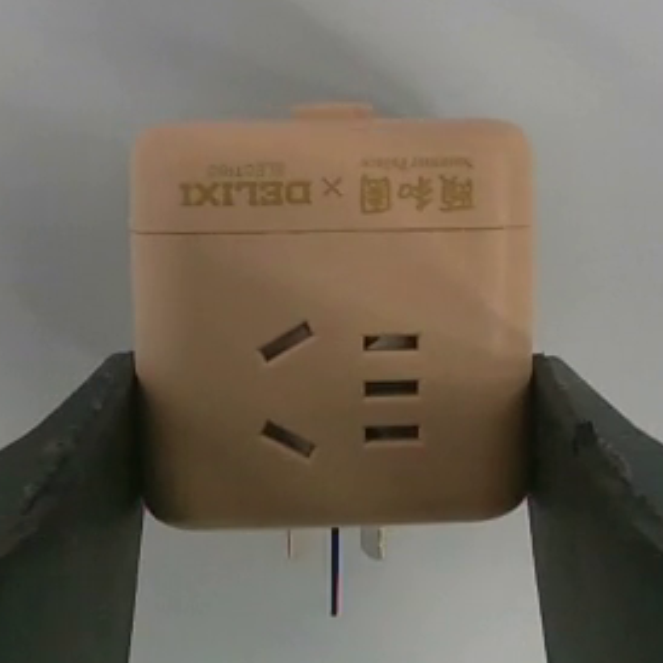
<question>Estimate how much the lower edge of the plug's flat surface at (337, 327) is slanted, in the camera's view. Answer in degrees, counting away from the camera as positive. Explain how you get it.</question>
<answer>Normal (right, down, forward): x=0.01, y=0.14, z=-0.99
Result: 8</answer>
